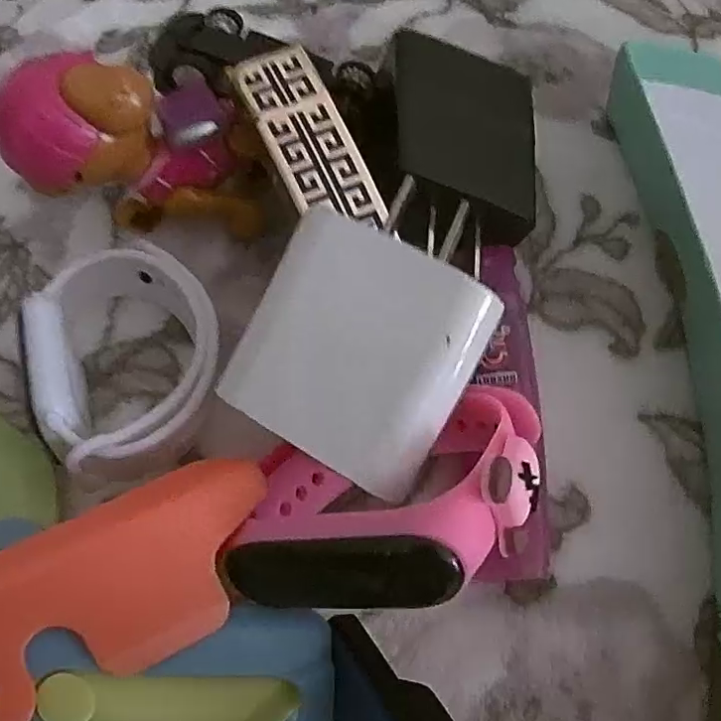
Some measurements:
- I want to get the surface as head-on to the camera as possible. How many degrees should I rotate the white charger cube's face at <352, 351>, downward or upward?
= turn it down by 6°
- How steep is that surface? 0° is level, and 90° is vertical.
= 22°
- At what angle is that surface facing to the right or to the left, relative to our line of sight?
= left by 13°
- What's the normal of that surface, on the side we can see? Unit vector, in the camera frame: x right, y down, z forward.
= [-0.22, -0.10, -0.97]
